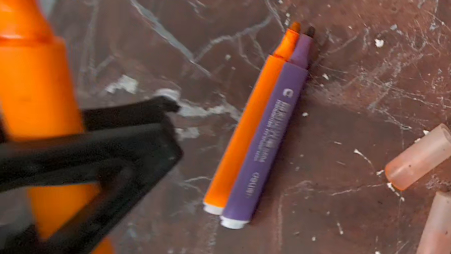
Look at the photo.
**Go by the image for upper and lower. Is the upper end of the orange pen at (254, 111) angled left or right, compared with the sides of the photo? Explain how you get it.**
Ends: upper (295, 21); lower (207, 212)
Result: right

